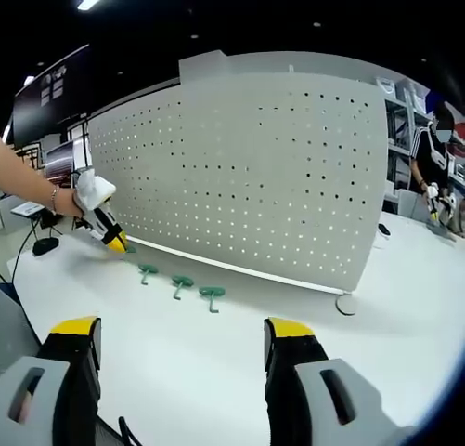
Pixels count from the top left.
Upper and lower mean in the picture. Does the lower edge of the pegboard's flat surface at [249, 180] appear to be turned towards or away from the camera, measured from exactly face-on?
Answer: Away from the camera
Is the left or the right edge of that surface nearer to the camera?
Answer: The right edge
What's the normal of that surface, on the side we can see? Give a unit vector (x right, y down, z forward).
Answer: (-0.35, 0.33, -0.88)
